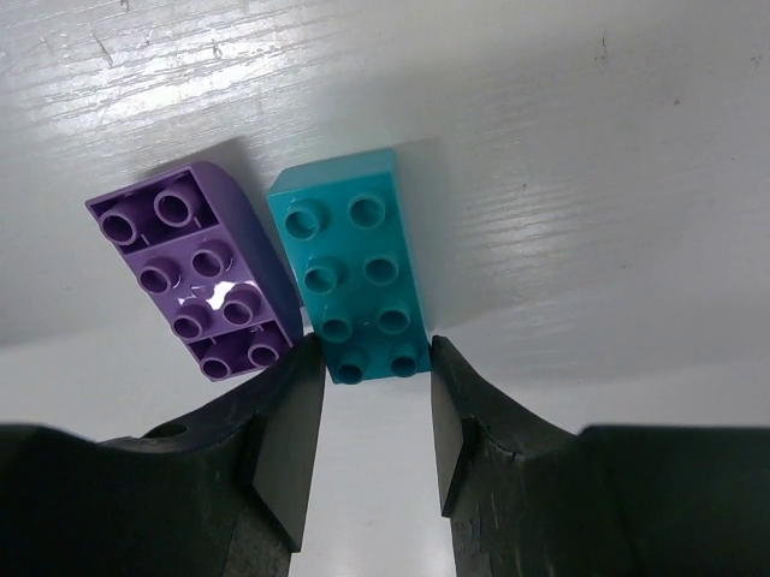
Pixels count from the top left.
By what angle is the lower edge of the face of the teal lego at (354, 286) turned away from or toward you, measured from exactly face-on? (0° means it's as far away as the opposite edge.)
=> 32 degrees away from me
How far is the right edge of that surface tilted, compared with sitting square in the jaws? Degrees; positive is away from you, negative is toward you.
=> 0
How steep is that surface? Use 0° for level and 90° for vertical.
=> 0 degrees
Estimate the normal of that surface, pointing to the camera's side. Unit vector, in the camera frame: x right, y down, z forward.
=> (-0.03, 0.53, -0.85)
